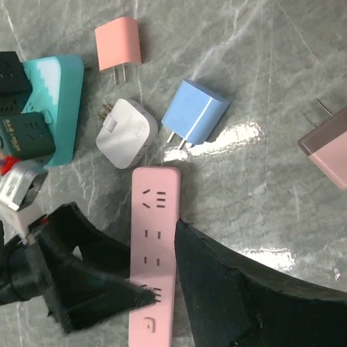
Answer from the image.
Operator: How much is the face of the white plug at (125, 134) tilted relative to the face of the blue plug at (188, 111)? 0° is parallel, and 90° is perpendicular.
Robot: 0 deg
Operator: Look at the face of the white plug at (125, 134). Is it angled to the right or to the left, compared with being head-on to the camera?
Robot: Left
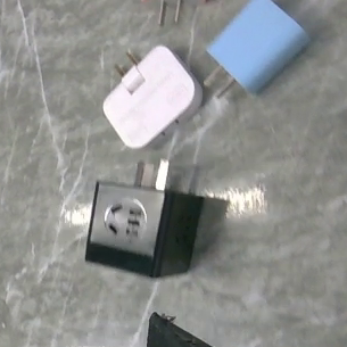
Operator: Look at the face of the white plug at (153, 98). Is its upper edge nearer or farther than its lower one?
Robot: Farther
